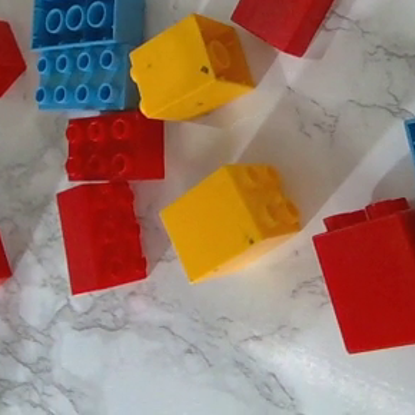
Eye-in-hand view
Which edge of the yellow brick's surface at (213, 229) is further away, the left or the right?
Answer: Left
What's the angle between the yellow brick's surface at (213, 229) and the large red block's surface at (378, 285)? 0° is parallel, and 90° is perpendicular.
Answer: 1°
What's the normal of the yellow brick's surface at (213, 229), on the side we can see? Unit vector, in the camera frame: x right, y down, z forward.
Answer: (-0.57, 0.06, -0.82)
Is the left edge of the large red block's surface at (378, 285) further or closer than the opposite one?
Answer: Further
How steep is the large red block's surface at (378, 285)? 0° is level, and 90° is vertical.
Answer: 1°
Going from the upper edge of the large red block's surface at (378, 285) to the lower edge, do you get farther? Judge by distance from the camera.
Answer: Yep
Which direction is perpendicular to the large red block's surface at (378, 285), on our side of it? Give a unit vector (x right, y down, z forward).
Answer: (-0.57, 0.08, -0.82)
